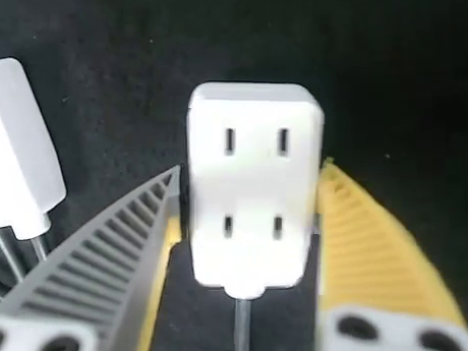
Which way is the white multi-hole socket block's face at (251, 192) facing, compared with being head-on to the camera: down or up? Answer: Down.
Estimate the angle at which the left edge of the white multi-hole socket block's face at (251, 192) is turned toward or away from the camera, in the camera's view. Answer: 6 degrees away from the camera.
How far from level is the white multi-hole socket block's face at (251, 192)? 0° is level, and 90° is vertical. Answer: 8 degrees.
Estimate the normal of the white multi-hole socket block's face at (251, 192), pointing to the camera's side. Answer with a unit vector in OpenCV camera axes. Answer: [-0.12, 0.42, -0.90]
